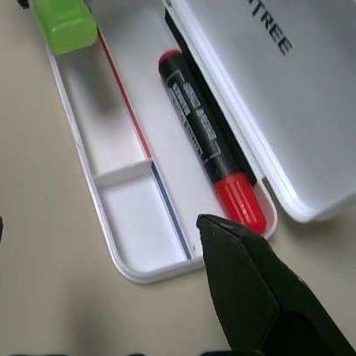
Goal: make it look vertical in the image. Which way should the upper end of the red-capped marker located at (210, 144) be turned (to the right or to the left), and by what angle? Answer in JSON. {"turn": "right", "degrees": 26}
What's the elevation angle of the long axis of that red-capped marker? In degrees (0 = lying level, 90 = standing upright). 1°
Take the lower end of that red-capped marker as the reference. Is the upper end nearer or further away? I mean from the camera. Further away
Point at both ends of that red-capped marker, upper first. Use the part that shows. (166, 52) and (254, 235)
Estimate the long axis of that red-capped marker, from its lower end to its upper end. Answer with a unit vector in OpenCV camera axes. [-0.36, -0.87, 0.34]
